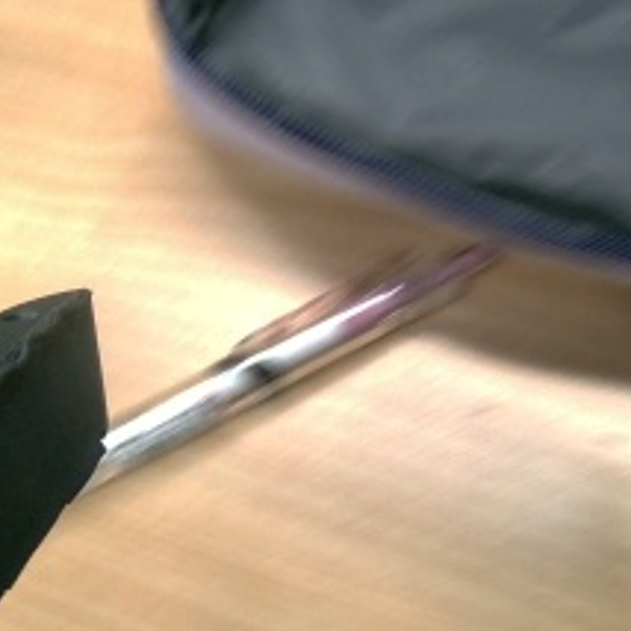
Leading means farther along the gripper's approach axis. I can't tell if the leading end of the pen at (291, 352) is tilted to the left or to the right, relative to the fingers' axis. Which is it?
Right.

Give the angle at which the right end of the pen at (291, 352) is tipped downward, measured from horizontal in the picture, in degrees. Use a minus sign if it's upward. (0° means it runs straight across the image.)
-29

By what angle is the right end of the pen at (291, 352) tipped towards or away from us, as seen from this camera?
Away by 5 deg.

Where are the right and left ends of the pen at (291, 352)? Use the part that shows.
(490, 240) and (71, 476)

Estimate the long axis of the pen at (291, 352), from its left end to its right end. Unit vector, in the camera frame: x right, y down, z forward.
x=0.87, y=-0.48, z=0.13

